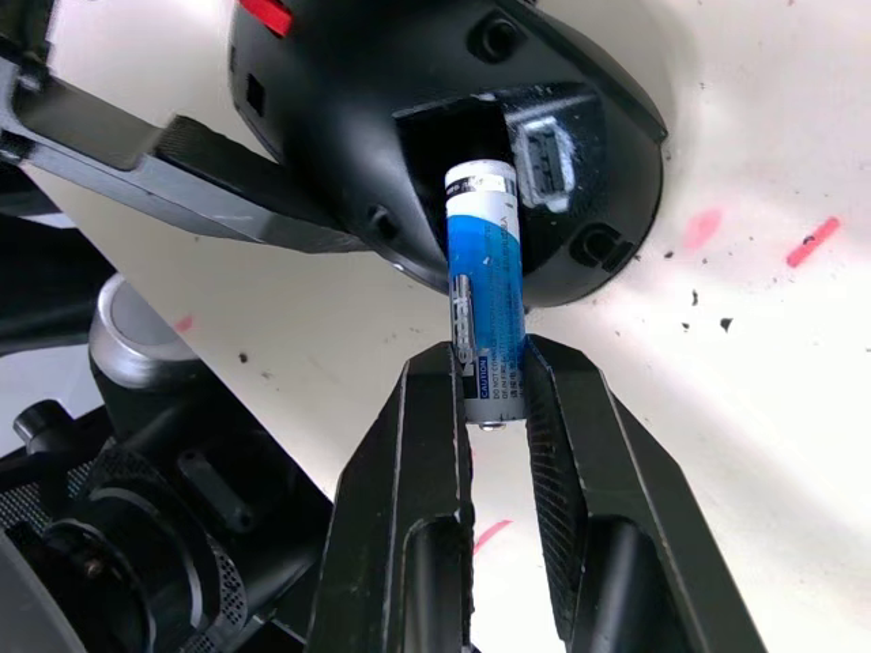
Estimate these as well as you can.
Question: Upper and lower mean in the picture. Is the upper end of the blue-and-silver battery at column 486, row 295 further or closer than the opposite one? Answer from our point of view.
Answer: Further

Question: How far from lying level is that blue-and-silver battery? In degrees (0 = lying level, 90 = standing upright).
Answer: 24°

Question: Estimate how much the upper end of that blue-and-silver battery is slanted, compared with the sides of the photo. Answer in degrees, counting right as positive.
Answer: -3

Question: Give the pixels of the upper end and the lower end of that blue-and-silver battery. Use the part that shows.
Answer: column 478, row 160 and column 494, row 427

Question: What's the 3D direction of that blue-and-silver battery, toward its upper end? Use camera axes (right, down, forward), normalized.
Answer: [-0.03, -0.98, 0.22]

